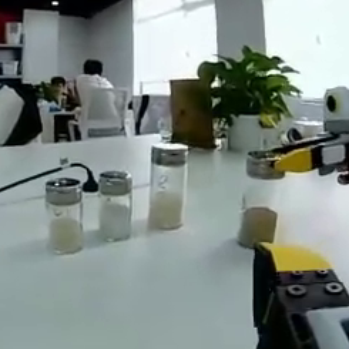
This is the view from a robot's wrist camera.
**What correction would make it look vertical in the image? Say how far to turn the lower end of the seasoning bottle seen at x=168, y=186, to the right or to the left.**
Turn it right by 3°

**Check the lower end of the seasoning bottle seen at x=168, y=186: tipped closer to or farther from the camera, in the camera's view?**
Farther

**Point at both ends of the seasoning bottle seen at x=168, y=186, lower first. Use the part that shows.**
x=165, y=229 and x=169, y=144

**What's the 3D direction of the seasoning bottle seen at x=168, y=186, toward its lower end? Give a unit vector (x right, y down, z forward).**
x=-0.04, y=0.96, z=0.26

